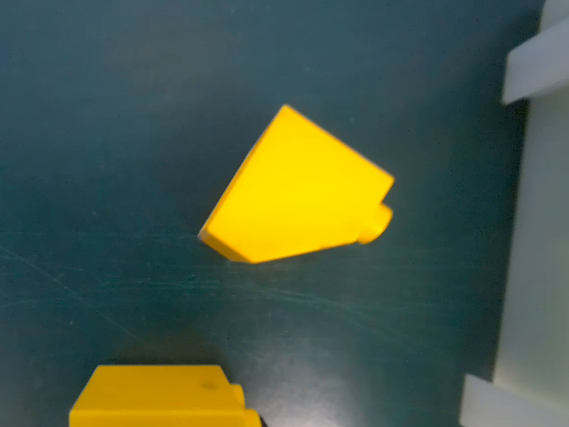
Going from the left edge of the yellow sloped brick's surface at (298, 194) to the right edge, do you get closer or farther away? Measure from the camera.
Farther away.
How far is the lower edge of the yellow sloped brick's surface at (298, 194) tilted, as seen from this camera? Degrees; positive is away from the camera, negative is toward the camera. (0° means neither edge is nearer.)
-15
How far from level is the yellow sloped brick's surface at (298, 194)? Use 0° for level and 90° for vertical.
6°.
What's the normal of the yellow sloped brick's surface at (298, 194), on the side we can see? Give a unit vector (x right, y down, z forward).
x=0.29, y=-0.19, z=-0.94
